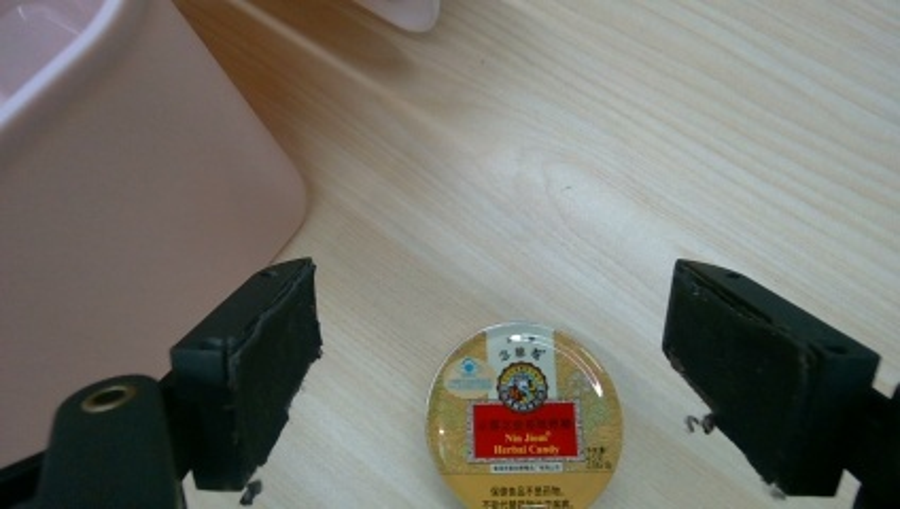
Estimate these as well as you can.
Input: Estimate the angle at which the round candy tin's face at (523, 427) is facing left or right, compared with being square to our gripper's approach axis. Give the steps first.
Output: Normal (right, down, forward): (-0.03, -0.24, -0.97)
Fingers: (-0.01, -0.31, 0.95)
Result: Left by 3°
